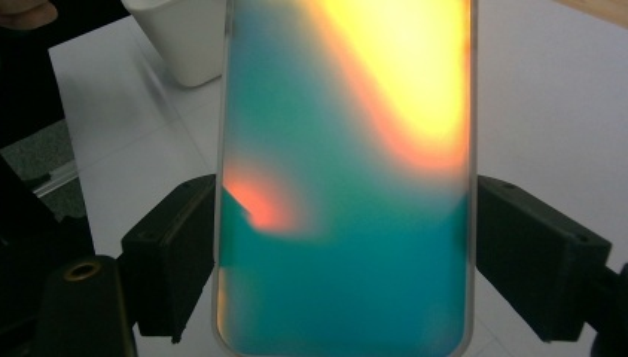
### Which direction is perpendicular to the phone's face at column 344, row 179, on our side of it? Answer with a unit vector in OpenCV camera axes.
(0.01, -0.03, -1.00)

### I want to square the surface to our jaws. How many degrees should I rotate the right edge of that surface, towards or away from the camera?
0 degrees

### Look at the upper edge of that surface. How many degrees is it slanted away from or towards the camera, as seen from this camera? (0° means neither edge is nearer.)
away from the camera by 2 degrees

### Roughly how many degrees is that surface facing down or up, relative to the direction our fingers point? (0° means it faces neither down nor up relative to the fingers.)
up by 20 degrees

